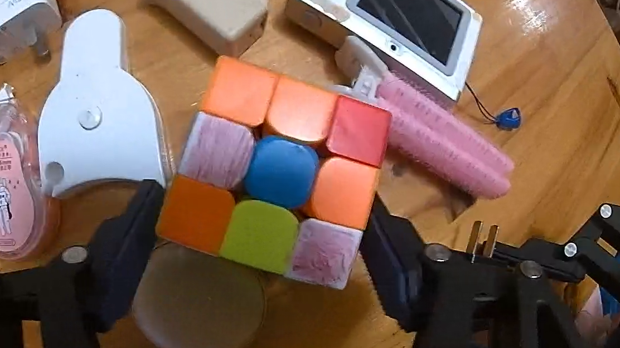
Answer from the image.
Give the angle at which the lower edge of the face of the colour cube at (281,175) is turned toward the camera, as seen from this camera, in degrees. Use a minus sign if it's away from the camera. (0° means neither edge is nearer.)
2
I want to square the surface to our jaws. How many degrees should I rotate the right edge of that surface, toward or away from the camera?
turn it 1° toward the camera
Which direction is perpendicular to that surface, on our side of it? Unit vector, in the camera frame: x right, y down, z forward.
[0.20, -0.04, -0.98]
